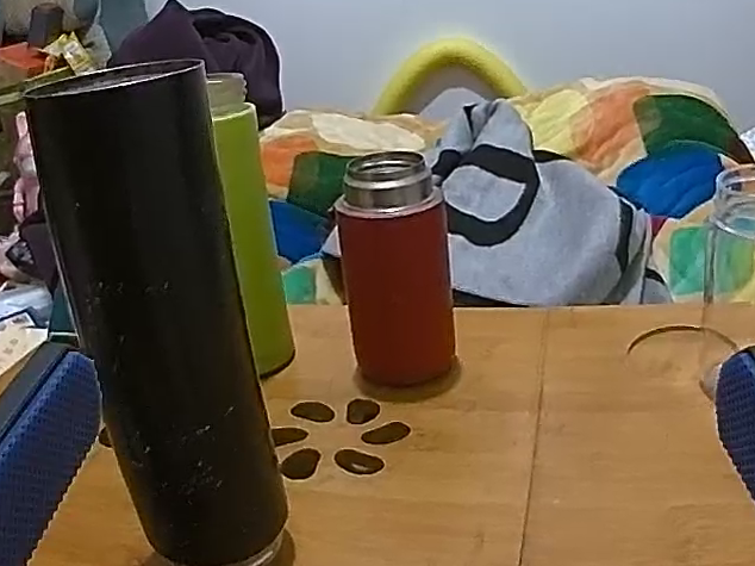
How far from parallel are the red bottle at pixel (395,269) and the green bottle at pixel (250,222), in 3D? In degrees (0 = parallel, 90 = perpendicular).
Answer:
1 degree
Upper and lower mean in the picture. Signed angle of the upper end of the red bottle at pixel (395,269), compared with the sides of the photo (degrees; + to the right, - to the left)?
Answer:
-8
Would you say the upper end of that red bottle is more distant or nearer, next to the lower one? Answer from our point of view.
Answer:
nearer
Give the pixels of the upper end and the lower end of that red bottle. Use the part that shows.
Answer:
(380,153) and (411,385)
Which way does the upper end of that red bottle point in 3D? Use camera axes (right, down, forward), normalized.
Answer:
(-0.13, -0.92, -0.37)
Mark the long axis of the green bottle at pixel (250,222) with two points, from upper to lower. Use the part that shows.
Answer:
(227,72) and (278,372)
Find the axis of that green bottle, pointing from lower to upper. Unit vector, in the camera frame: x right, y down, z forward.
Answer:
(-0.12, -0.91, -0.39)
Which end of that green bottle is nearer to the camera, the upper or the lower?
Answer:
the upper end
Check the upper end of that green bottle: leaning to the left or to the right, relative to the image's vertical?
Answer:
to the left
